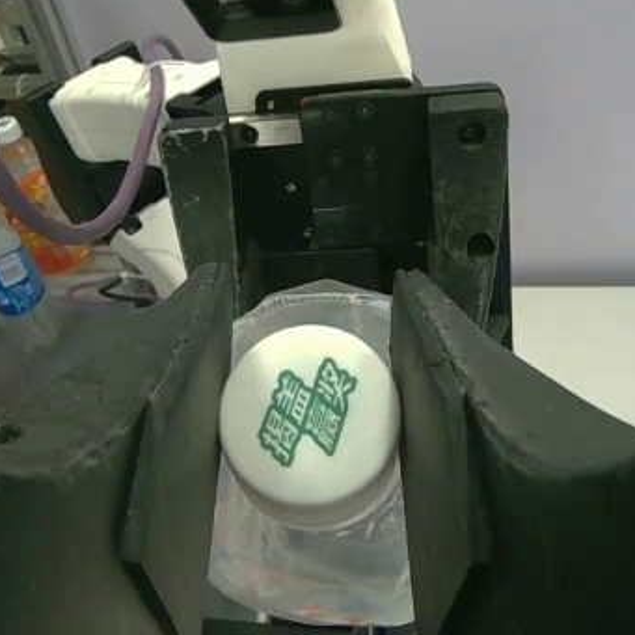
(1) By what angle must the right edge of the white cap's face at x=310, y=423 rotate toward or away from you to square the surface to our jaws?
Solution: Turn it away from me by 4 degrees
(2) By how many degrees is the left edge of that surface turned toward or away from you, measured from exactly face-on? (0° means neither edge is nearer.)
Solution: Away by 5 degrees
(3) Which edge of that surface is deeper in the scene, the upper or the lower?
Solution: Upper
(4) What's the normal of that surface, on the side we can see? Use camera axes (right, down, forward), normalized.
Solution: [-0.07, -0.29, -0.95]
